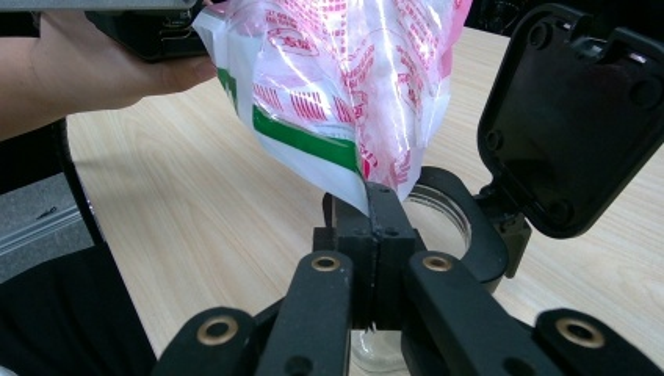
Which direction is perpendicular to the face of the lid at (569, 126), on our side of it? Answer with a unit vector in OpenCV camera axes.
x=-0.99, y=0.09, z=-0.12
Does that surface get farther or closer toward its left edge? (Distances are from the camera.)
farther
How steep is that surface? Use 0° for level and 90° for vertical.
86 degrees
